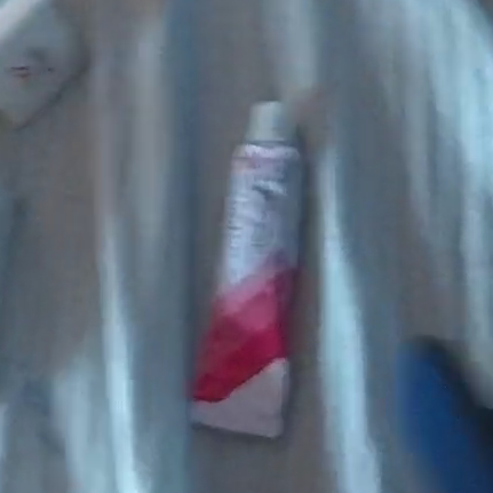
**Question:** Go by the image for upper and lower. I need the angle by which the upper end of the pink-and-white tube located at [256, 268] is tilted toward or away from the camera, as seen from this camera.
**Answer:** Away from the camera by 21°.

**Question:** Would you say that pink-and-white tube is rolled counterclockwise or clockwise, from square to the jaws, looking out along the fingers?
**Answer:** Clockwise.

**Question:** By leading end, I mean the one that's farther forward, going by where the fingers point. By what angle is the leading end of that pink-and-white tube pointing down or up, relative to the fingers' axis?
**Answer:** Up by 47°.

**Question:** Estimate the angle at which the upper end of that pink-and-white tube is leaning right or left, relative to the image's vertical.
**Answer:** Right by 7°.

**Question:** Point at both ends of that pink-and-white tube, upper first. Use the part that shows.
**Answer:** [275, 101] and [233, 434]

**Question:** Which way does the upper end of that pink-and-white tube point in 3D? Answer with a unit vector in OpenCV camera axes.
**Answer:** x=0.12, y=-0.93, z=0.36

